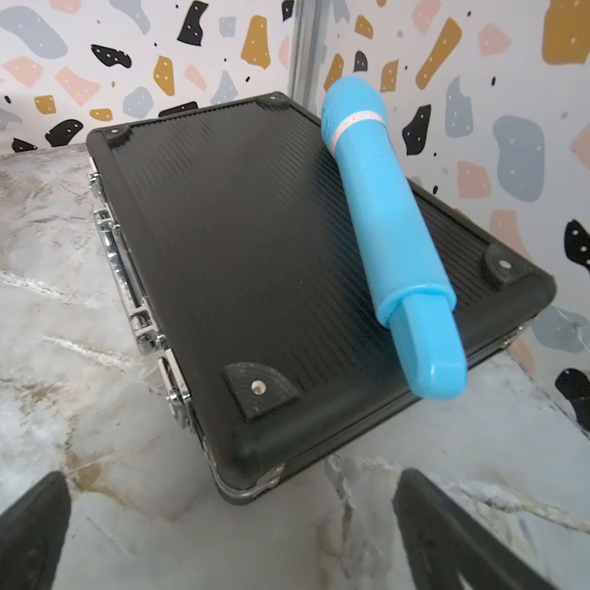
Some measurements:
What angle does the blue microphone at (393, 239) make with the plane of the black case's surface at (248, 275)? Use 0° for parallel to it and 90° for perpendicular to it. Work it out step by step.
Ends: lower (445, 400); upper (341, 79)
Axis, upper to lower (right, down, forward): [0.07, 0.80, -0.59]
Other normal: [0.13, -0.67, -0.73]
Result: 5 degrees
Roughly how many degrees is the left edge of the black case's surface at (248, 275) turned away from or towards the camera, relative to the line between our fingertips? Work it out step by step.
Normal (right, down, forward): [0.13, -0.67, -0.73]
Line between the fingertips: [0.98, 0.01, 0.17]
Result: 0 degrees
